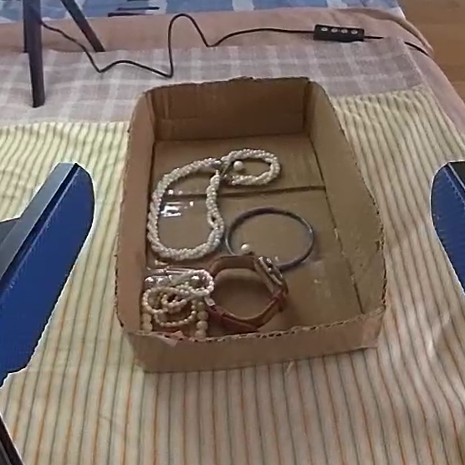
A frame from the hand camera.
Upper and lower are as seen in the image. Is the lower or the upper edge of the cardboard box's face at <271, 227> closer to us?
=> Lower
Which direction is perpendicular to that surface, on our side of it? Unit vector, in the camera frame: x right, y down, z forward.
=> (-0.03, -0.64, -0.76)
